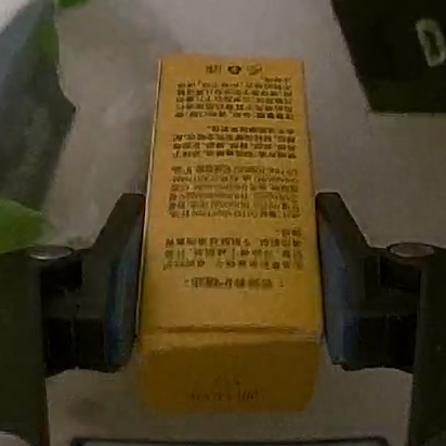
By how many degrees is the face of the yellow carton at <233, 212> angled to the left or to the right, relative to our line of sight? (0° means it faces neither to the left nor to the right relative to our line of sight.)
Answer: 2° right.
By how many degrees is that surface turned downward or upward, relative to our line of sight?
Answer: 30° up.
